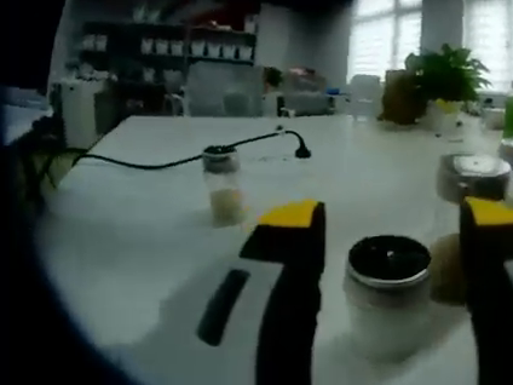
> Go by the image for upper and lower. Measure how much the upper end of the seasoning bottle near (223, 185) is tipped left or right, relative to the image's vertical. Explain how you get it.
Ends: upper (219, 145); lower (230, 225)
Result: 8° left
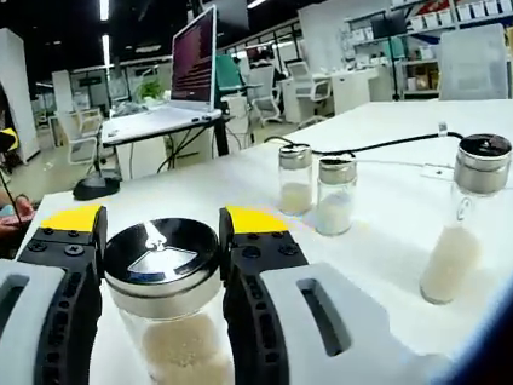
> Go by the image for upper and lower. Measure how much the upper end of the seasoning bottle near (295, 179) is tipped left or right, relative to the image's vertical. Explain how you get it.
Ends: upper (293, 145); lower (295, 214)
Result: 1° left
